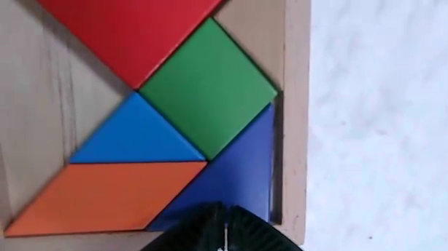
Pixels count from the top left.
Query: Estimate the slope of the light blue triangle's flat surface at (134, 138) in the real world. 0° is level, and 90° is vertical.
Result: 4 degrees
